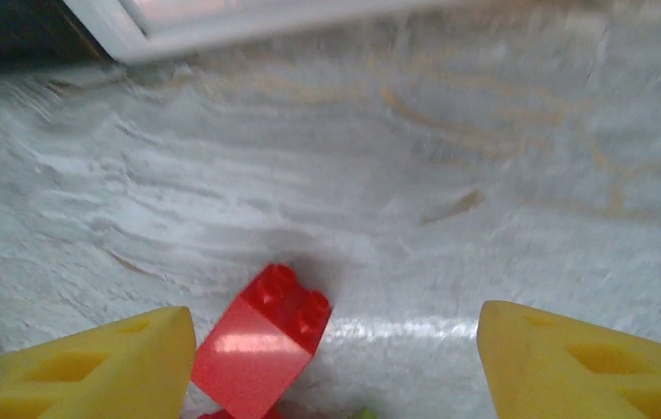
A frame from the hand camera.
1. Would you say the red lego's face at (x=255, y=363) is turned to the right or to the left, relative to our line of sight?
left
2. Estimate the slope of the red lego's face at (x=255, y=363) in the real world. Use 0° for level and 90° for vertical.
3 deg
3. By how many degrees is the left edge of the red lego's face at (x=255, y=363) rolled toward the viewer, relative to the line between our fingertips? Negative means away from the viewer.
-9
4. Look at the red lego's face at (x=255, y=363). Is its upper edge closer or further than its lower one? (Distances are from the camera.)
closer
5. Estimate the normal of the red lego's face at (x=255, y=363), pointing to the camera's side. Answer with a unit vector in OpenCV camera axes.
[-0.17, 0.25, -0.95]
